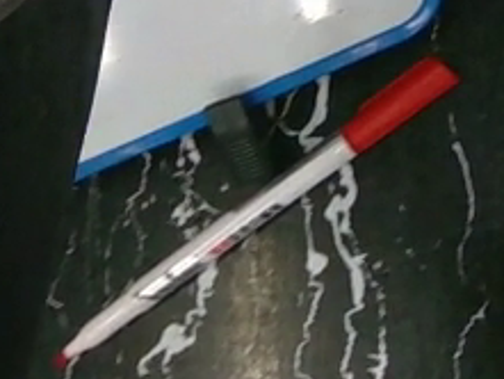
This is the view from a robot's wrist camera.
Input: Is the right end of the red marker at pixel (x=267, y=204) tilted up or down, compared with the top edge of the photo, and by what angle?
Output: 37° up.
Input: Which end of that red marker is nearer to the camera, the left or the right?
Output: The right end.
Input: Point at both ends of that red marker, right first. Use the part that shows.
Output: (x=450, y=68) and (x=55, y=360)
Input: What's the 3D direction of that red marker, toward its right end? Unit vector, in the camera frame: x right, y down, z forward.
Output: x=0.77, y=-0.54, z=-0.34
